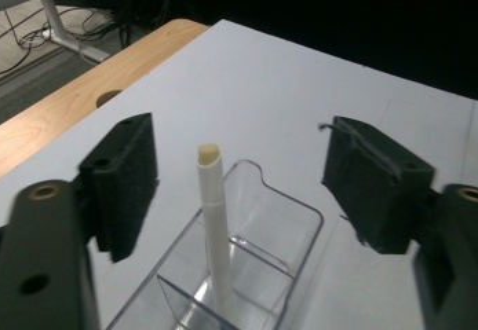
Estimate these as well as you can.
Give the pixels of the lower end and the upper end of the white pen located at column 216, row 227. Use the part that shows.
column 226, row 320 and column 208, row 144
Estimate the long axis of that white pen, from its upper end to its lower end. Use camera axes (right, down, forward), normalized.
x=0.04, y=0.87, z=0.50
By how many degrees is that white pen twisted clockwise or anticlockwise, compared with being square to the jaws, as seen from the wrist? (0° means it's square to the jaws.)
4 degrees anticlockwise
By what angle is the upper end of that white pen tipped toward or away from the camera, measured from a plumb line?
20 degrees away
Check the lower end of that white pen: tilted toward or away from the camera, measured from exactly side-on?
away
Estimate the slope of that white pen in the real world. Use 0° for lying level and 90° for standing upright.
69 degrees
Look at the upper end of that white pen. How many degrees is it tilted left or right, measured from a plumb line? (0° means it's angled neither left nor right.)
7 degrees left
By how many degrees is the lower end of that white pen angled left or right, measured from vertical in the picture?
6 degrees right
